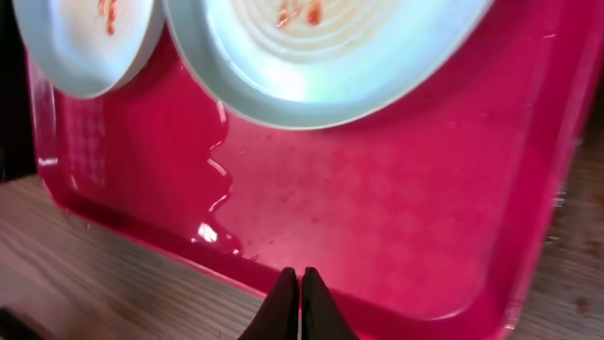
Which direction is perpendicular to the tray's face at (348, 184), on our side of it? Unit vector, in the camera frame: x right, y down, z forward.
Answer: [-0.44, 0.16, -0.88]
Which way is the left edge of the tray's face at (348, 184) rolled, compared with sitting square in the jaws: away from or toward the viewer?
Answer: Away
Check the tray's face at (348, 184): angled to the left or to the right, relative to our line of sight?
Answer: Left
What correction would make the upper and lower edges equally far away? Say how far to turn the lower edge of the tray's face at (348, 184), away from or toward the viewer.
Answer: Turn it toward the viewer by 12°
